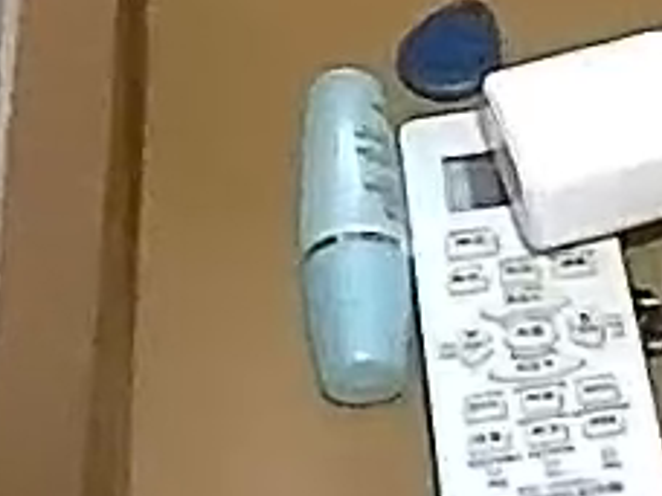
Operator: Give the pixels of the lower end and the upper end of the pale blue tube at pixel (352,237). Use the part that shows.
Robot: (365,406) and (339,67)
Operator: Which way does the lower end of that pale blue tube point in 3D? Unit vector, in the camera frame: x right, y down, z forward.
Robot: (0.05, 0.82, -0.57)
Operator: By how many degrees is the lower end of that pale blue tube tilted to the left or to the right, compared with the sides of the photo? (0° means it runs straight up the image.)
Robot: 4° right.
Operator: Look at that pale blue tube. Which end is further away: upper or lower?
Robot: Upper.
